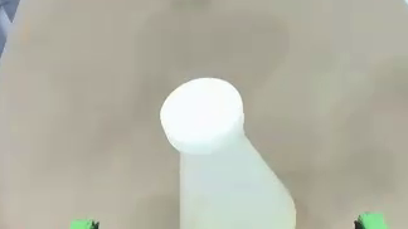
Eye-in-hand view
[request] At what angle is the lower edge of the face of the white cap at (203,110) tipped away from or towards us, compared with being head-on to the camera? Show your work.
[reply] Normal (right, down, forward): (-0.19, -0.66, -0.73)
Result: 43 degrees towards
